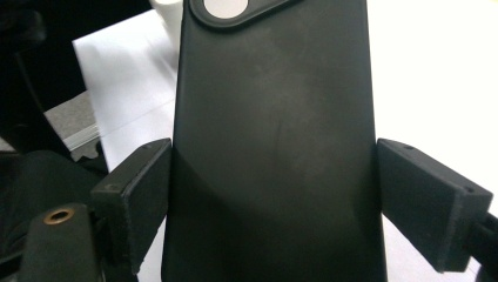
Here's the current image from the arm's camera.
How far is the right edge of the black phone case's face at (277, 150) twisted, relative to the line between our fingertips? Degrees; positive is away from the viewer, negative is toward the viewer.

-1

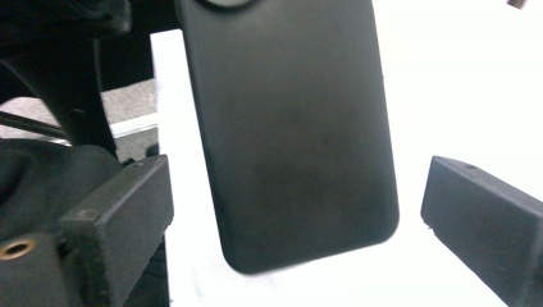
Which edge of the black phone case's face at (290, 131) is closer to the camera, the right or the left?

Left

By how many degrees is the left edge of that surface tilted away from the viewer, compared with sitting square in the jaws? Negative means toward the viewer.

-6

